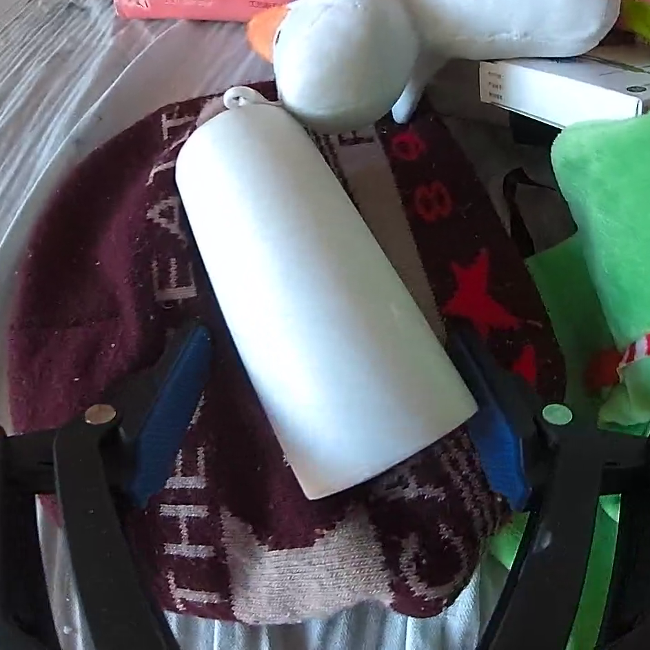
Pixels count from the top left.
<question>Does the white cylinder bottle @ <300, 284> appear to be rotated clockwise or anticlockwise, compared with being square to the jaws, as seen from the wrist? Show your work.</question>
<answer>Ends: upper <216, 95>; lower <391, 469>
Axis, lower to upper (right, down, forward): [-0.41, -0.87, 0.28]
Fingers: [-0.02, -0.49, 0.87]
Result: Anticlockwise</answer>
